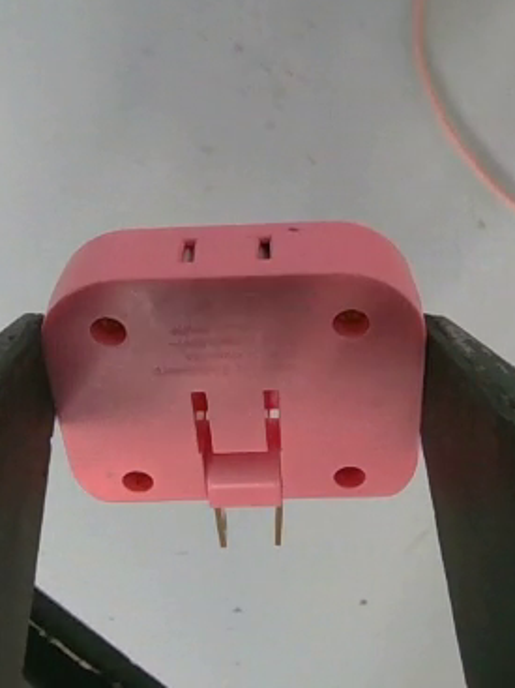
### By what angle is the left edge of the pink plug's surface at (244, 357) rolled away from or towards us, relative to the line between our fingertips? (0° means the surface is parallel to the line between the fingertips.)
1° away

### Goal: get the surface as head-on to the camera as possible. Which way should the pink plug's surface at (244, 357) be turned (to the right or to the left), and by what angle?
turn it 1° right

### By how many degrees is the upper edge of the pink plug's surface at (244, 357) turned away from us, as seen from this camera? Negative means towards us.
-38

